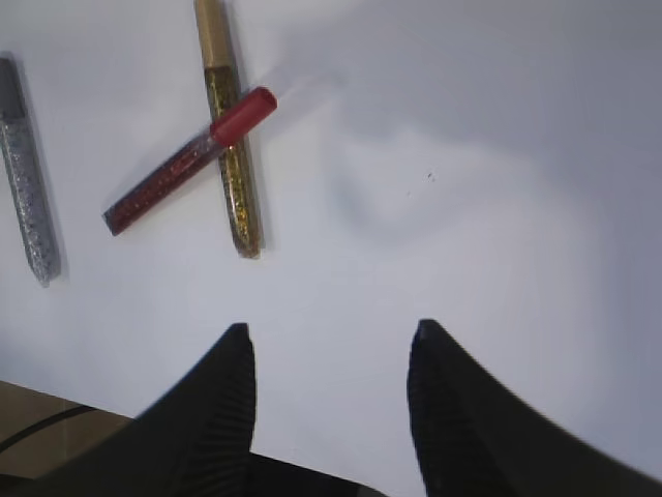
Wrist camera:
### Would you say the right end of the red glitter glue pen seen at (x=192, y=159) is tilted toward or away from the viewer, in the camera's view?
Toward.

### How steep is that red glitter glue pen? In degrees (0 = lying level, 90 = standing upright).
11 deg.

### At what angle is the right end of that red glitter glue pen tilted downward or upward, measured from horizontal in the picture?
Up by 38 deg.

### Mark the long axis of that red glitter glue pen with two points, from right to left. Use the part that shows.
(x=273, y=94) and (x=106, y=227)

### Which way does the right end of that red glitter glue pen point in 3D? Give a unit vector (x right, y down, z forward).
(0.75, -0.41, -0.52)

